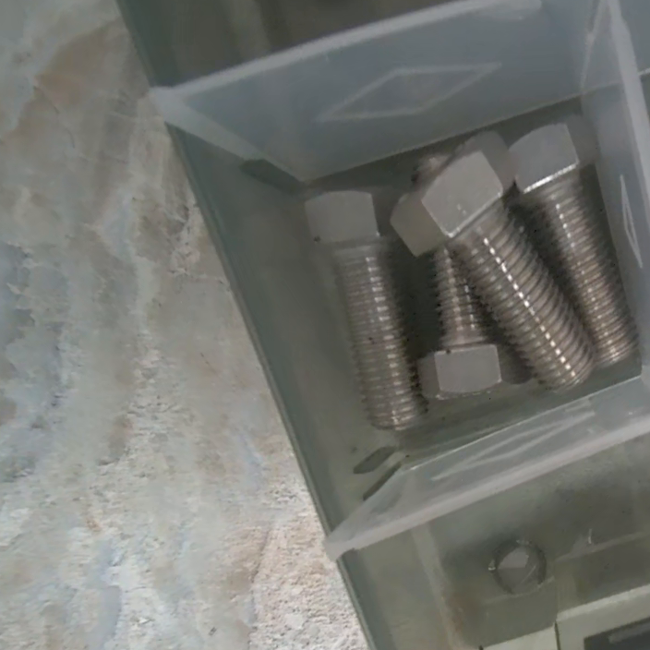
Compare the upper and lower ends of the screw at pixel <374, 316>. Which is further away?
lower
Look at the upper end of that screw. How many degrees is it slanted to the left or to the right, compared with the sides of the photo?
left by 13°
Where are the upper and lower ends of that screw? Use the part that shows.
<345, 189> and <399, 430>
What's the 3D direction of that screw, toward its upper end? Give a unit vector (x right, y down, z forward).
x=-0.21, y=-0.96, z=-0.18
